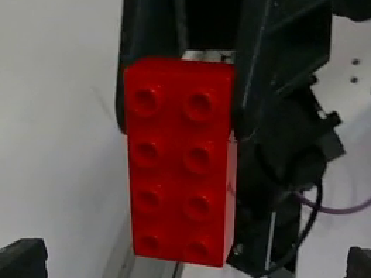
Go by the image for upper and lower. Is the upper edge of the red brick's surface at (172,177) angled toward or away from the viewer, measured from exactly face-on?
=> toward
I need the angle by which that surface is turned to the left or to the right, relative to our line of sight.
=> left by 13 degrees
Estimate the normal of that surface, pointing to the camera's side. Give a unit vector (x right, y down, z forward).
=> [-0.19, 0.29, -0.94]
